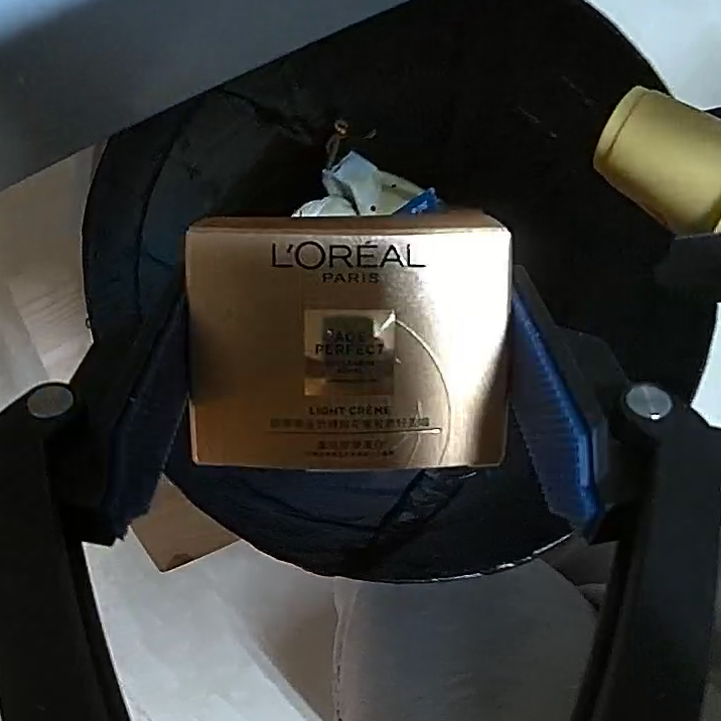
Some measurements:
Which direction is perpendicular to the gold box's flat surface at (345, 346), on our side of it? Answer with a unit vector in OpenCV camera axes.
[0.03, 0.16, -0.99]
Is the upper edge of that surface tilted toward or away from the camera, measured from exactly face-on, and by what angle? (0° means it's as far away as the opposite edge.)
Toward the camera by 8°.
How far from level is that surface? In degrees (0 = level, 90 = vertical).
8°.
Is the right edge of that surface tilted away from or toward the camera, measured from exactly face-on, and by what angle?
0°.
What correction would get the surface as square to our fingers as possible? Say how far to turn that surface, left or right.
Turn it right by 1°.
